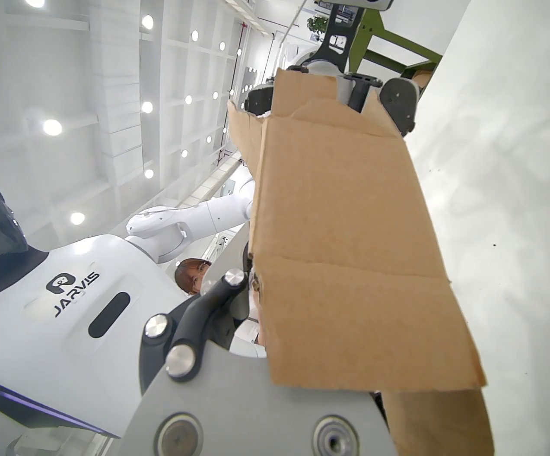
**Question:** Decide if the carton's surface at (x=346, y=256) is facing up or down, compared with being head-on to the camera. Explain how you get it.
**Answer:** Normal (right, down, forward): (0.08, -0.48, -0.88)
Result: up

